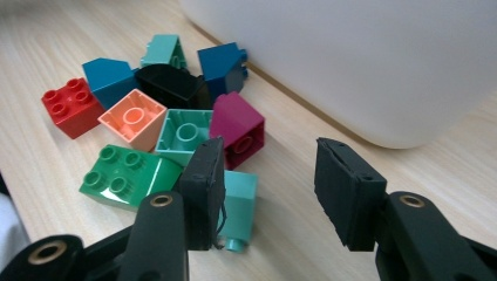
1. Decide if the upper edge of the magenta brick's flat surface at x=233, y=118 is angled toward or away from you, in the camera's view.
Away
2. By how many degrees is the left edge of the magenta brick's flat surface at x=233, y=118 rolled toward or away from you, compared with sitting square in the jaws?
3 degrees away
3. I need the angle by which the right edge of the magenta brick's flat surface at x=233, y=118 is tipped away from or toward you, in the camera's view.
7 degrees toward
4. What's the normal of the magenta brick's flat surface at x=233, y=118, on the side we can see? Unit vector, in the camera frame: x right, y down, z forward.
[-0.05, -0.50, -0.86]
